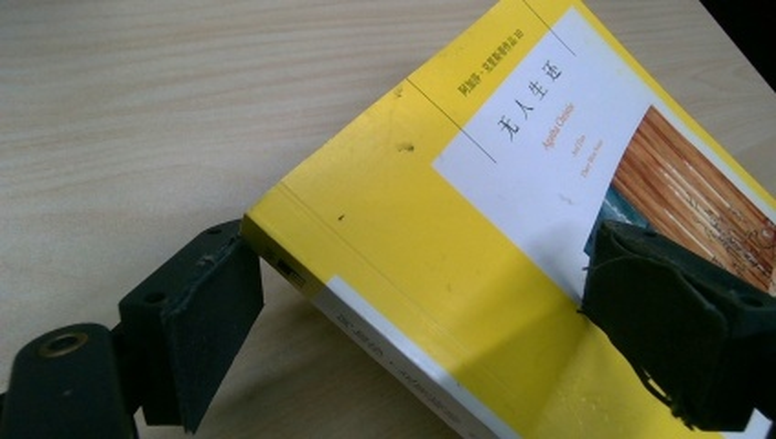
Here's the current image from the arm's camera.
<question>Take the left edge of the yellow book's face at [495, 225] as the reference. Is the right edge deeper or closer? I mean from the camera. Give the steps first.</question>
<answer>Normal (right, down, forward): [0.36, -0.31, -0.88]
Result: Deeper</answer>
